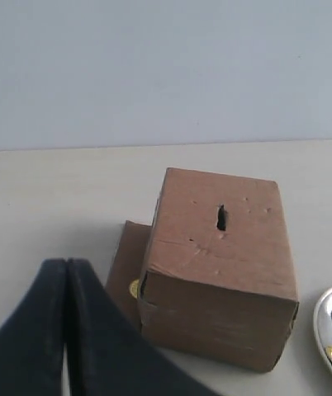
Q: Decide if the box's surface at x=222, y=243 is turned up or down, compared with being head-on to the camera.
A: up
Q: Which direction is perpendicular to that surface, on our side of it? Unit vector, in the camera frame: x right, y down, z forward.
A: x=0.08, y=-0.80, z=-0.59
